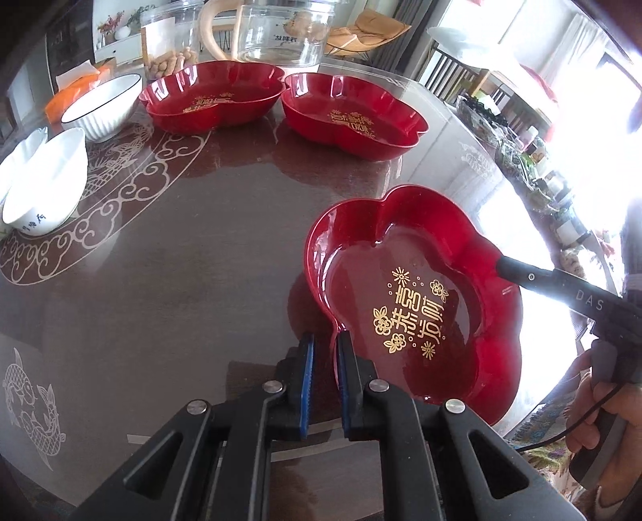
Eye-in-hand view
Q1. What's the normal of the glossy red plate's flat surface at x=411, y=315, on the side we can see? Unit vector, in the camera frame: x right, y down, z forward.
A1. (0.19, -0.45, -0.87)

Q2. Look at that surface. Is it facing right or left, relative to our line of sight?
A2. right

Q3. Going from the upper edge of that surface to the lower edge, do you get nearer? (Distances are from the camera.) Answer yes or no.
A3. yes

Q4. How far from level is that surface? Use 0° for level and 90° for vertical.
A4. 2°

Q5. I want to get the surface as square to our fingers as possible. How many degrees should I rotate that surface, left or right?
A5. turn it left by 14°

